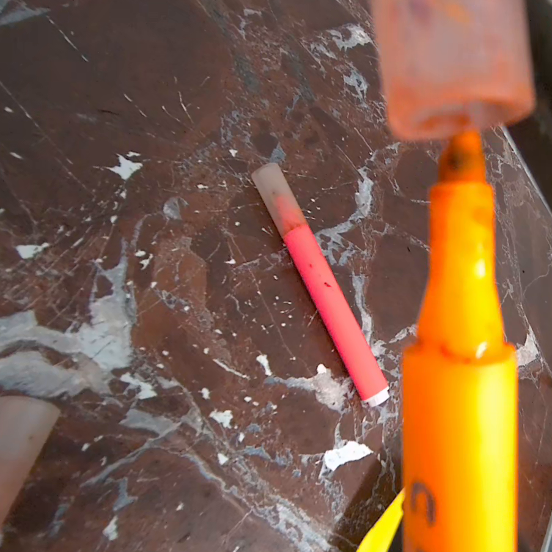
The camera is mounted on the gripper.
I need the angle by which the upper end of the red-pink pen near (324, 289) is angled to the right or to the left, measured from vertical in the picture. left by 26 degrees
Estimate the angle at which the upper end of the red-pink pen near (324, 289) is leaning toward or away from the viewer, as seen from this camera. away by 9 degrees
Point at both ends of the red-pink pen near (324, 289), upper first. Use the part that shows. (262, 165) and (380, 403)
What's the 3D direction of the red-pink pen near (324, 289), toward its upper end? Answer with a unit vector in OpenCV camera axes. [-0.42, -0.88, 0.21]
